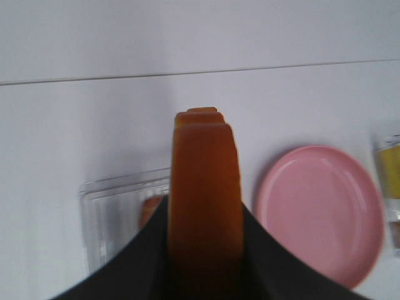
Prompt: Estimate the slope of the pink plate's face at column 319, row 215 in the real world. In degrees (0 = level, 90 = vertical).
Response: 1 degree.

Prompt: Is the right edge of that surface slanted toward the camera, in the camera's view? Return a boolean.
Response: False

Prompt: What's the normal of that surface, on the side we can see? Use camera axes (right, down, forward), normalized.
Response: (0.26, -0.16, -0.95)

